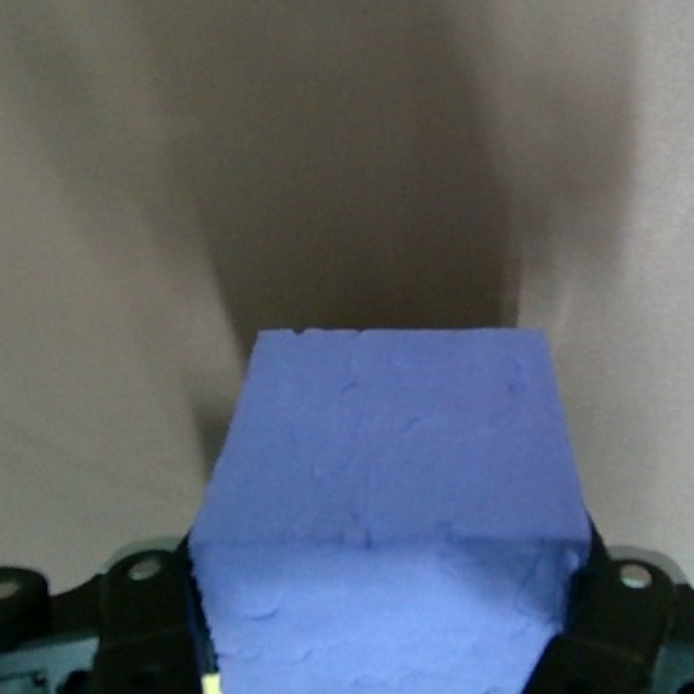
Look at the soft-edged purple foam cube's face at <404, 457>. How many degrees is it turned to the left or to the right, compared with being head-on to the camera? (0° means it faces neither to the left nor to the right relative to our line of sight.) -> to the right by 3 degrees
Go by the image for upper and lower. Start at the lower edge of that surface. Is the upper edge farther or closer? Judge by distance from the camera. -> farther
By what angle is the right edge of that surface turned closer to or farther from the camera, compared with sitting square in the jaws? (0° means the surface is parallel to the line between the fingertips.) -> farther from the camera by 6 degrees
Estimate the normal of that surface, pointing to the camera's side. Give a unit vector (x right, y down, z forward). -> [0.00, -0.81, -0.58]
